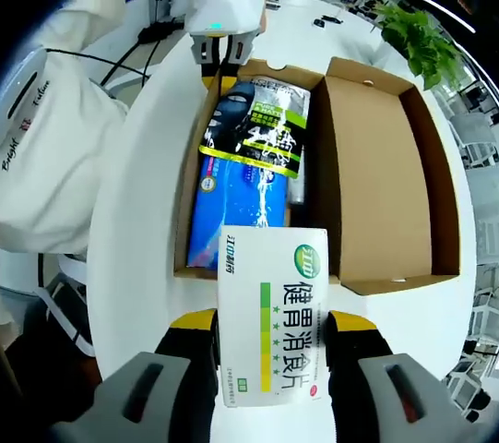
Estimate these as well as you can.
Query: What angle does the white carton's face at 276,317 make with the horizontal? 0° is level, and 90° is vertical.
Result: 9°
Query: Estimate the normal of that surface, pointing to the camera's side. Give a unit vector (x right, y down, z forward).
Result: [0.02, -0.27, -0.96]
